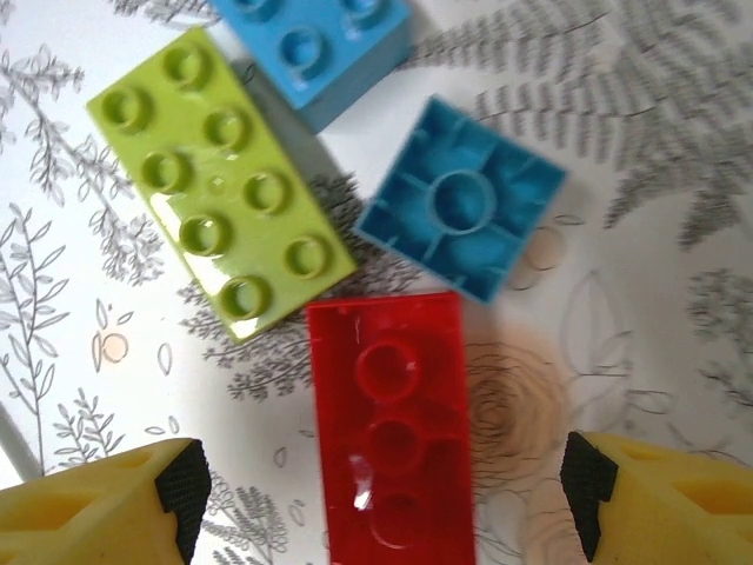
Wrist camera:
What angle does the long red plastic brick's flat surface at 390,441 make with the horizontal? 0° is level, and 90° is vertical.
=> 2°
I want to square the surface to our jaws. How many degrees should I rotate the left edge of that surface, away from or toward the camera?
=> Turn it 3° toward the camera
